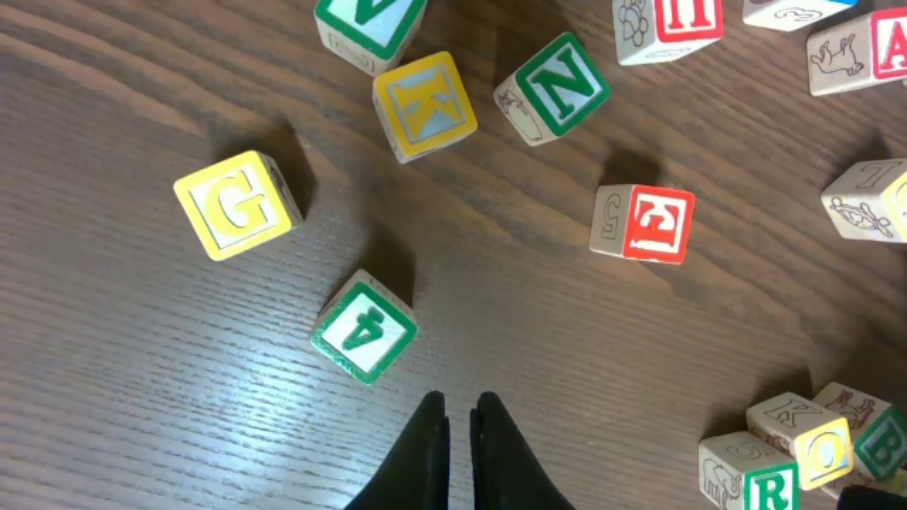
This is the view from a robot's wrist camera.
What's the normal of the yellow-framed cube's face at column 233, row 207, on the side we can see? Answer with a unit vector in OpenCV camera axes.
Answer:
x=0.18, y=0.10, z=-0.98
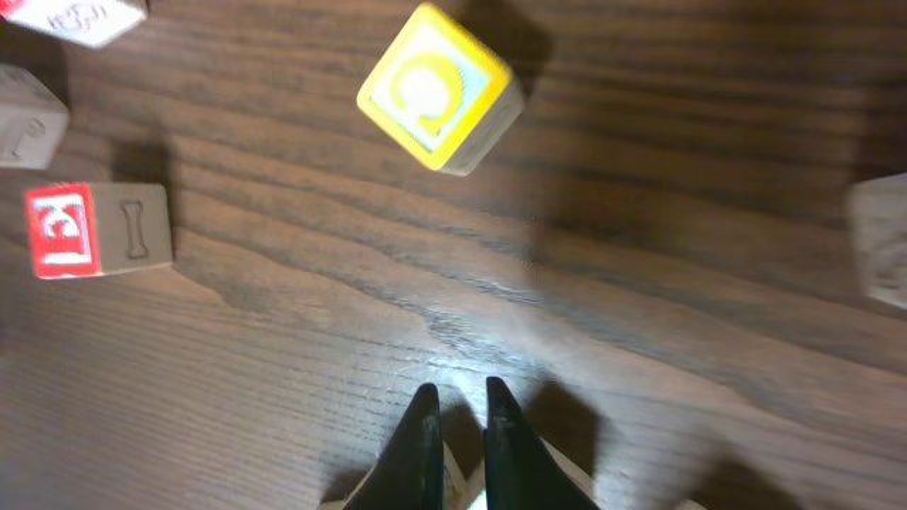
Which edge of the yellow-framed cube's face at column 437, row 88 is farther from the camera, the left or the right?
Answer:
The left edge
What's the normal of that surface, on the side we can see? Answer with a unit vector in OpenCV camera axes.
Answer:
x=-0.27, y=0.12, z=-0.96
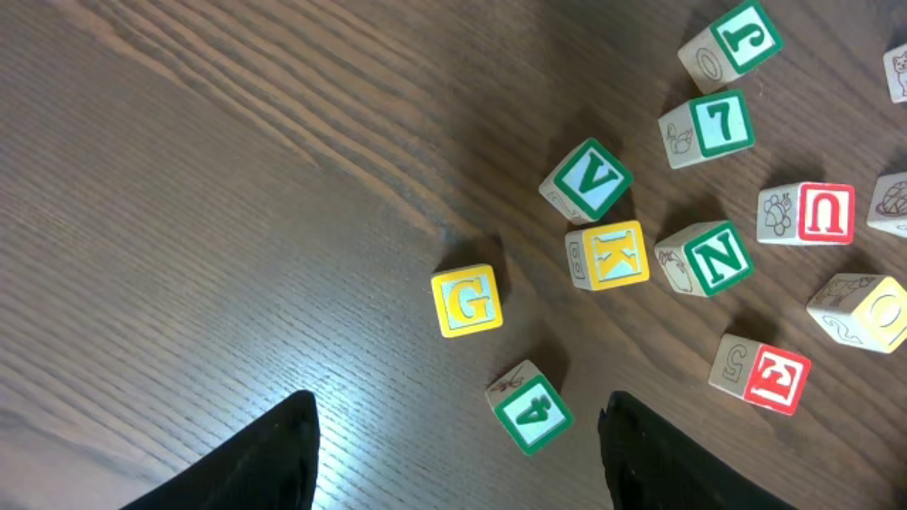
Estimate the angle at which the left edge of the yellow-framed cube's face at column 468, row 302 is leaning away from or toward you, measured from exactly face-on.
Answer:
5° toward me
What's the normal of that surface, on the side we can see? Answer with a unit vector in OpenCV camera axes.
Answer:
x=0.06, y=-0.01, z=-1.00
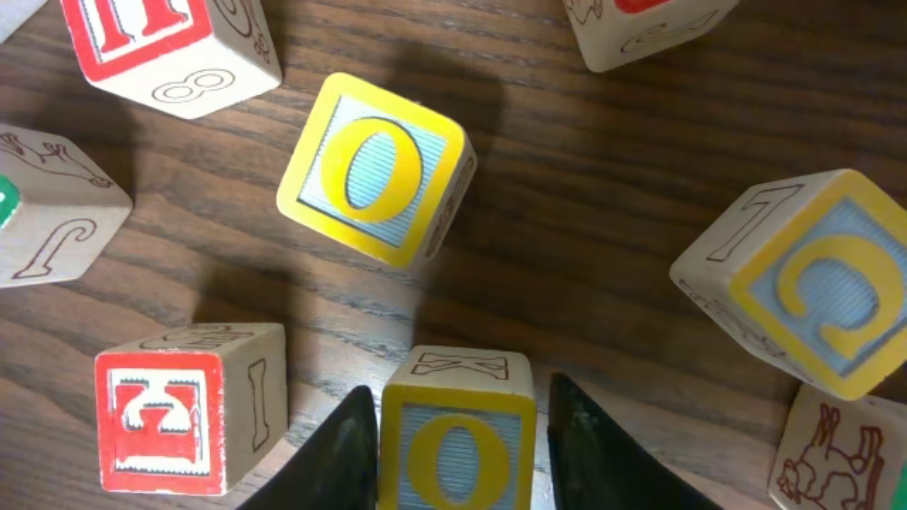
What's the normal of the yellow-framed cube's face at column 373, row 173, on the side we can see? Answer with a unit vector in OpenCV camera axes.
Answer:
x=-0.11, y=0.05, z=-0.99
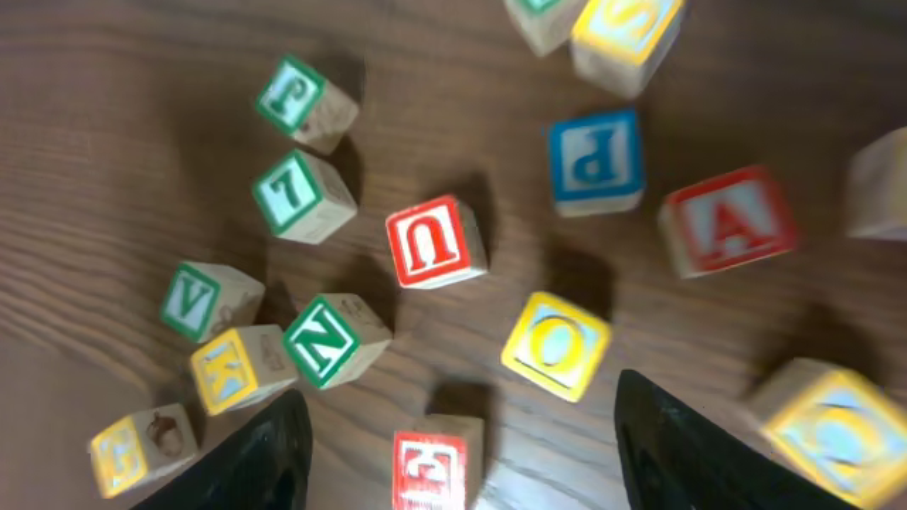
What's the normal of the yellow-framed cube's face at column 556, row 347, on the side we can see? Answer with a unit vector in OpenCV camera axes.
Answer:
x=-0.32, y=-0.09, z=-0.94
